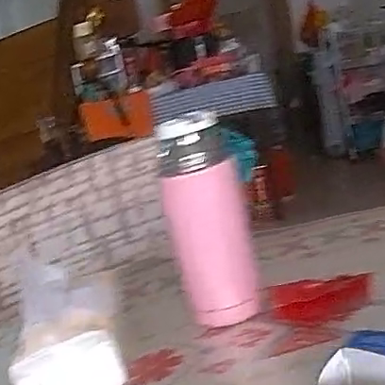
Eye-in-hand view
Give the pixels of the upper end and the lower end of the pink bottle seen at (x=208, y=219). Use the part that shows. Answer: (x=190, y=114) and (x=230, y=324)
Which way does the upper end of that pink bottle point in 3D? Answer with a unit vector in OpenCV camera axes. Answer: x=-0.21, y=-0.96, z=-0.18
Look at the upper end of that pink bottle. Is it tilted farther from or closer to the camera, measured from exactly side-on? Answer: Closer
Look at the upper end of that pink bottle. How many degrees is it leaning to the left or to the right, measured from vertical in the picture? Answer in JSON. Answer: {"direction": "left", "degrees": 11}
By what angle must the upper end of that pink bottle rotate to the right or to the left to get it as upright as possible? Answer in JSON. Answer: {"turn": "left", "degrees": 3}
